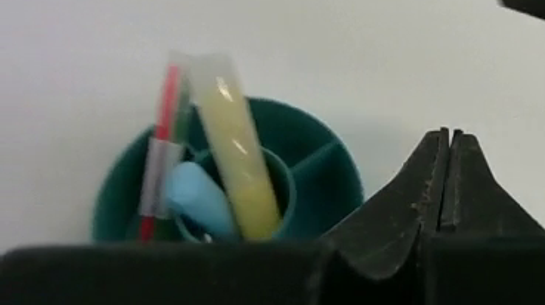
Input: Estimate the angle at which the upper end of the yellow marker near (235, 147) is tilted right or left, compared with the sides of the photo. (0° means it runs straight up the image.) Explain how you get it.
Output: Ends: upper (205, 56); lower (266, 239)
Result: left by 18 degrees
